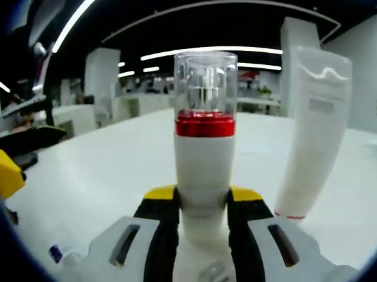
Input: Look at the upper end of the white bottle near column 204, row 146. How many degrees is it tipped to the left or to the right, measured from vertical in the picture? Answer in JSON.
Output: {"direction": "right", "degrees": 1}
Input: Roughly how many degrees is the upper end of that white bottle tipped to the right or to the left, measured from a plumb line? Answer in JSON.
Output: {"direction": "none", "degrees": 0}
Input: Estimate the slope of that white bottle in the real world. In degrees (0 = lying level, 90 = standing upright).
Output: 83°
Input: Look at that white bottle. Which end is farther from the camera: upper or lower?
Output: The lower end
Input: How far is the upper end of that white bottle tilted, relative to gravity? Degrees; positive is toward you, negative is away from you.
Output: -7
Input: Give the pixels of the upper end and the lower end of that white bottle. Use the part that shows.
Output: column 205, row 51 and column 203, row 240
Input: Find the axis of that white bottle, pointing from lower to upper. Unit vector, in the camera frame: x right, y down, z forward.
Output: x=-0.01, y=-0.97, z=-0.25
